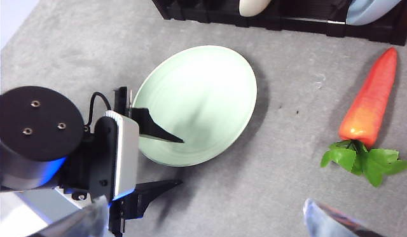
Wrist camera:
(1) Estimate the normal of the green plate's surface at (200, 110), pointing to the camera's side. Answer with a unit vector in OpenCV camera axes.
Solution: (-0.38, -0.47, -0.80)
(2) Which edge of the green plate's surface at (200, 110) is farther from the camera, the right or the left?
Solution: left
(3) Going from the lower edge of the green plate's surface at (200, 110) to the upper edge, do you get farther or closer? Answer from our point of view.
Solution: farther
